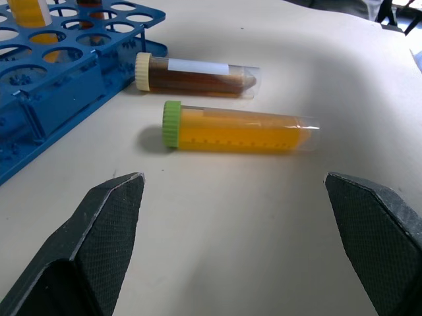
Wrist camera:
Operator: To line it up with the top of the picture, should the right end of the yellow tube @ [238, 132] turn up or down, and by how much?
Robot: turn it up by 2 degrees
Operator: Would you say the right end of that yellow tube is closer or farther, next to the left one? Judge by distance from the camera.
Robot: farther
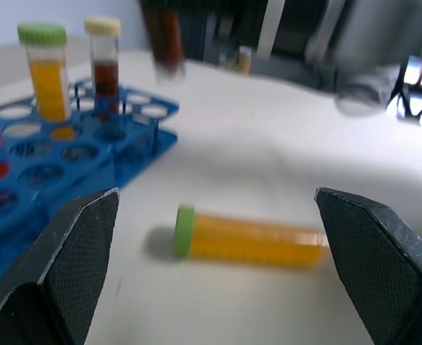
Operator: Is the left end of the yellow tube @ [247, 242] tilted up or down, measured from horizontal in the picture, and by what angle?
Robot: up by 6 degrees
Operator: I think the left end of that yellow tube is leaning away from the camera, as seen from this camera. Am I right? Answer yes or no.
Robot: no
